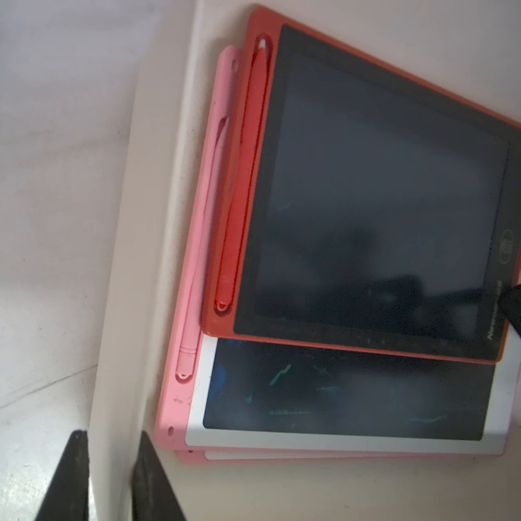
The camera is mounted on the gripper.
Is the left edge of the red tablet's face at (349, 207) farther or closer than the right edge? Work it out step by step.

Normal (right, down, forward): (0.66, 0.09, -0.75)
Result: Closer

